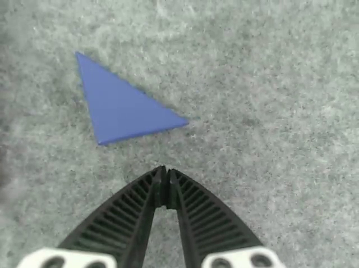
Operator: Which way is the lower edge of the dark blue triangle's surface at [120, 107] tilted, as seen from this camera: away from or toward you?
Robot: toward me
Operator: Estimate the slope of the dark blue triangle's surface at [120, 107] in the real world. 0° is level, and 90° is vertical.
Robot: 1 degree
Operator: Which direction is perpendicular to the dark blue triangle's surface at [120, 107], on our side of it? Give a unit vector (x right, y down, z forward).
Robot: [0.16, -0.08, -0.98]
